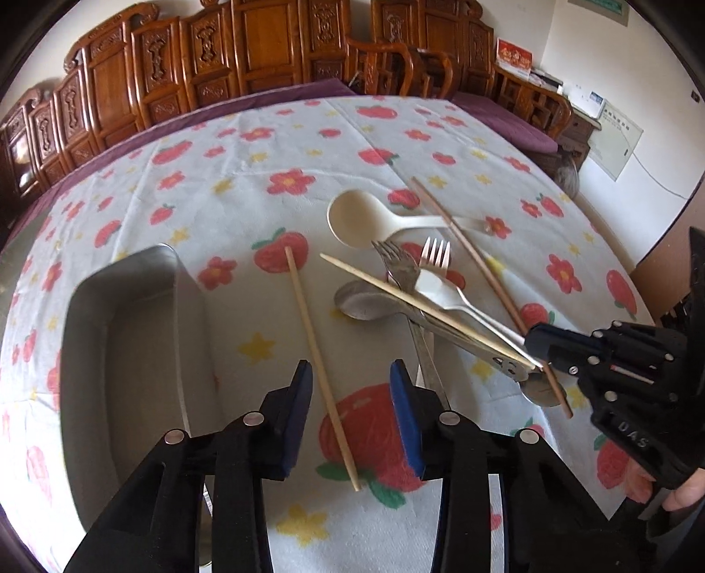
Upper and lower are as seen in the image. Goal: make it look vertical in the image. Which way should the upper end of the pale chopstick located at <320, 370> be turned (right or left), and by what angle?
turn it 16° right
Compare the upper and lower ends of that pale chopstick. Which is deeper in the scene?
upper
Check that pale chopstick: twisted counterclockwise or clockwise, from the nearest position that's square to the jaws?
counterclockwise
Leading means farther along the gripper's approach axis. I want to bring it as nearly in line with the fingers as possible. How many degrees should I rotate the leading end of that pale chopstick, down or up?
turn it 45° down
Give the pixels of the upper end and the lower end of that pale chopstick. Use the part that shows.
<287, 246> and <359, 490>
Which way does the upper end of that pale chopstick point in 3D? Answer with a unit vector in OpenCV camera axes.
x=-0.31, y=-0.81, z=0.50
